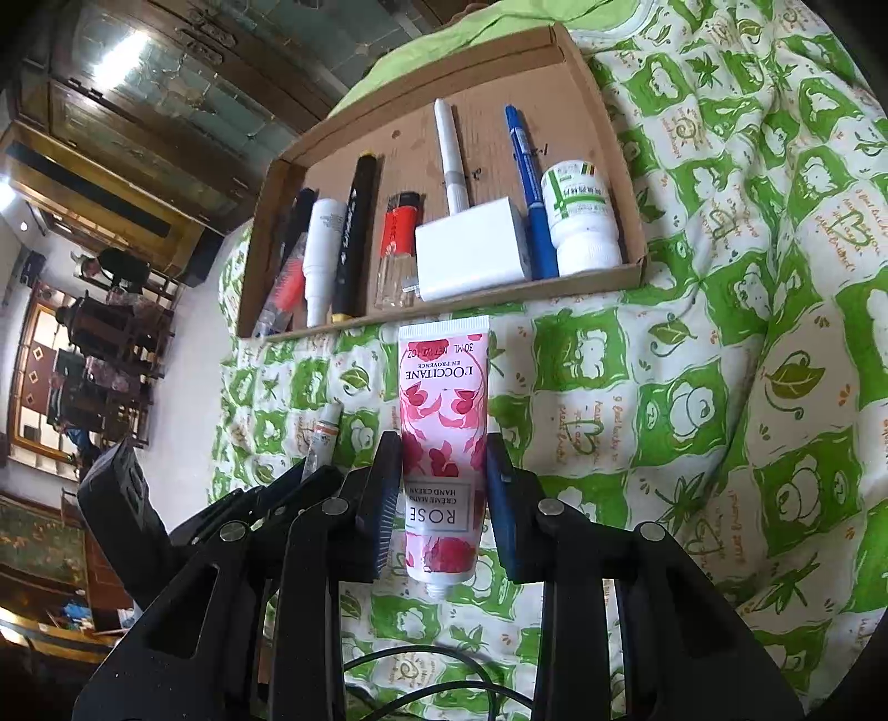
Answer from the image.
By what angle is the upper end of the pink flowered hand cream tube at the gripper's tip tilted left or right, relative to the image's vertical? 0°
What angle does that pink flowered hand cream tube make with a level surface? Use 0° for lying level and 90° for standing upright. 2°
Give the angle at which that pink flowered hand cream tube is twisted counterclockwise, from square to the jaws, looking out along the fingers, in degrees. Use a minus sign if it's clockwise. 0
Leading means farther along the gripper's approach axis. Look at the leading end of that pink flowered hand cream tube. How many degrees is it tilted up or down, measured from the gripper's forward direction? up by 54°
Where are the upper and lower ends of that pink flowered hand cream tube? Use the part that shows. x=444, y=315 and x=446, y=589
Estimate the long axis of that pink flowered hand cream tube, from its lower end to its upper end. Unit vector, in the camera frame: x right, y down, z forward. (-0.01, -0.93, 0.36)
